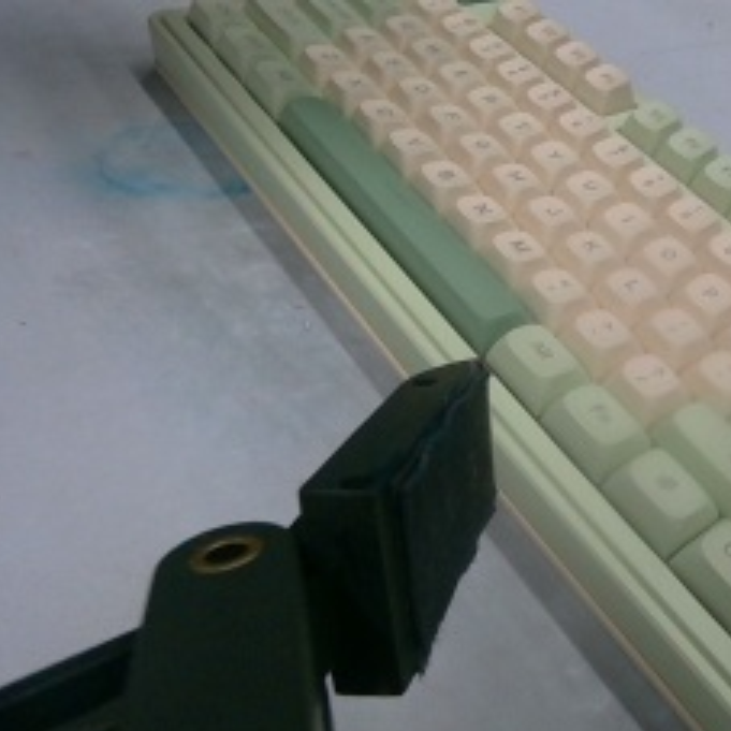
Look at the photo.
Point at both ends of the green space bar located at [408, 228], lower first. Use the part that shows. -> [508, 338] and [292, 101]
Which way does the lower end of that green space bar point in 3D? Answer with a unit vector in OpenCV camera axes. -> (0.45, 0.64, -0.62)
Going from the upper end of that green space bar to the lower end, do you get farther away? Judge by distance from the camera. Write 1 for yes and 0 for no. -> 0
